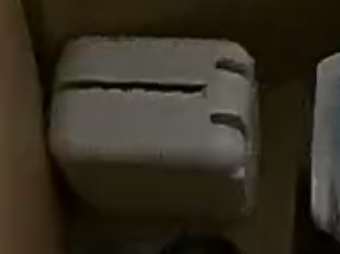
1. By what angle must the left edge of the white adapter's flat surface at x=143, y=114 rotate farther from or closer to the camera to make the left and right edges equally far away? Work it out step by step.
Normal (right, down, forward): x=-0.12, y=-0.30, z=-0.95
Result: turn it 8° closer to the camera
